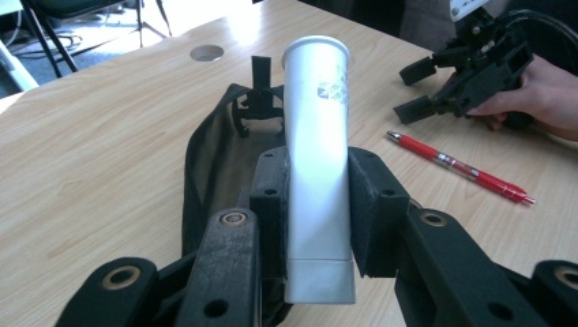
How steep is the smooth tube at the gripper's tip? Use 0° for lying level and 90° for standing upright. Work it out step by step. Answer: Ends: lower 320,303; upper 313,35
Axis, upper to lower (right, down, forward): (-0.01, 0.94, -0.34)
Up: (0.02, -0.66, -0.75)
Result: 21°
